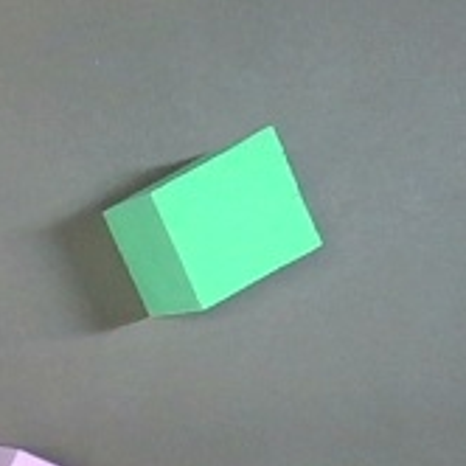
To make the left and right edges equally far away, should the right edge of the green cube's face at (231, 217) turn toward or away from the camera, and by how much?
turn it 25° toward the camera

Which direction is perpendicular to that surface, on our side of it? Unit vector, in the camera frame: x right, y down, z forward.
(0.43, -0.10, -0.90)

